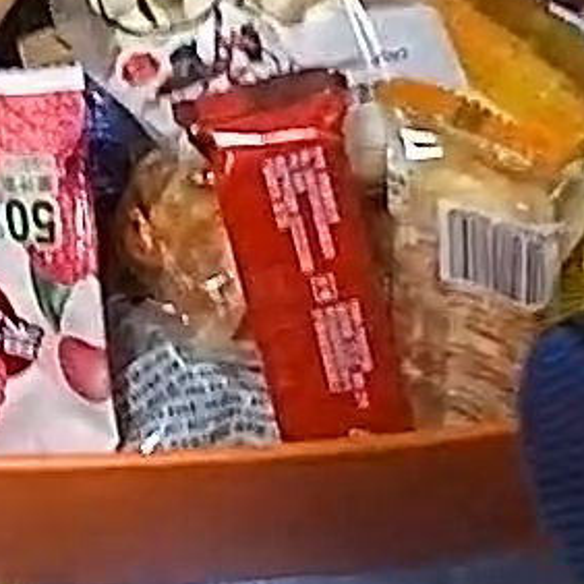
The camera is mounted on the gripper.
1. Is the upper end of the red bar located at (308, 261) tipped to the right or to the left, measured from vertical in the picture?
To the left.
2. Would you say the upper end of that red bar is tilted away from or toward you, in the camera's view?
Toward me.
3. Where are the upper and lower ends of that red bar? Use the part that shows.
(261, 76) and (351, 446)
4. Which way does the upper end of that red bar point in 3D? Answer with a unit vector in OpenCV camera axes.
(-0.23, -0.87, -0.44)
